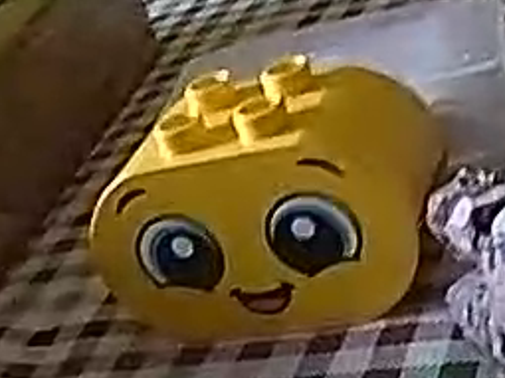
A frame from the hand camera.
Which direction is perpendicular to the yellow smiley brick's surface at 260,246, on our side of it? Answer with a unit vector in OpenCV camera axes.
x=-0.30, y=0.48, z=-0.82
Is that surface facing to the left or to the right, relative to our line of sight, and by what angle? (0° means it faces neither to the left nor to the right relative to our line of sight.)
left by 20°
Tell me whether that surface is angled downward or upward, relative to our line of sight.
down
